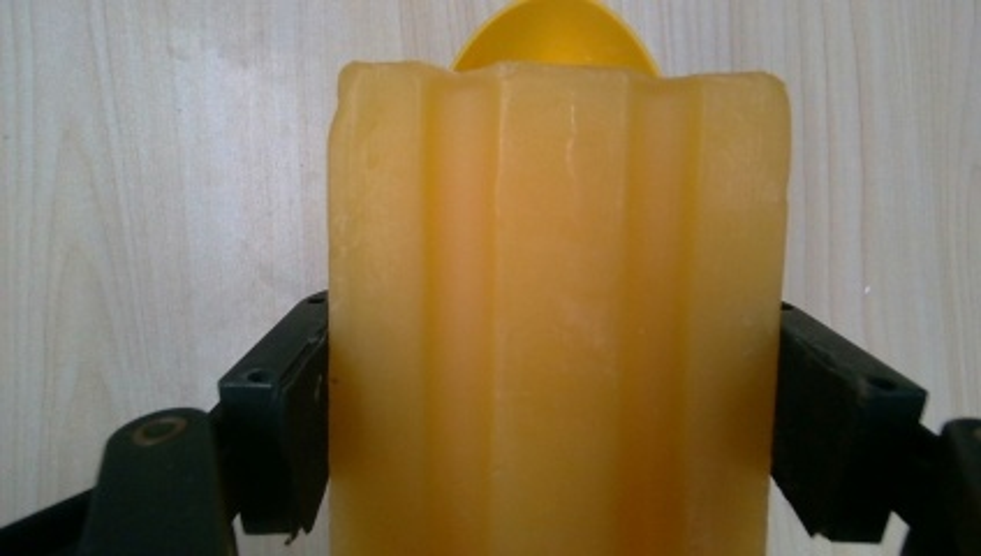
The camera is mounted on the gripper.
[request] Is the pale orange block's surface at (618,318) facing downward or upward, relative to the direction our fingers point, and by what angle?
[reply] 14 degrees upward
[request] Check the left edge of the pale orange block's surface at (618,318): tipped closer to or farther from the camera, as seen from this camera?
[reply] closer to the camera
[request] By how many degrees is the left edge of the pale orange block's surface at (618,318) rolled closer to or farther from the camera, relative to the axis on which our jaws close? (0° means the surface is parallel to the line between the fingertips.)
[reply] 5 degrees closer to the camera
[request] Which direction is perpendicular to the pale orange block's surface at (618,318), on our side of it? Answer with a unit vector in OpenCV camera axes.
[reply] (0.10, 0.06, -0.99)
